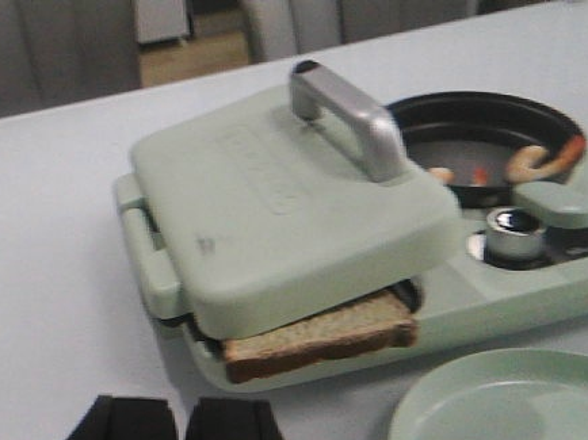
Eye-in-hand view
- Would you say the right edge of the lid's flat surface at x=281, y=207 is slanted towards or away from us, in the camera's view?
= towards us
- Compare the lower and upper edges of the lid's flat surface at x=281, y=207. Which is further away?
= the upper edge
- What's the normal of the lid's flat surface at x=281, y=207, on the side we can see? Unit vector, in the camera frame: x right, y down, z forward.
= (-0.18, -0.82, -0.55)
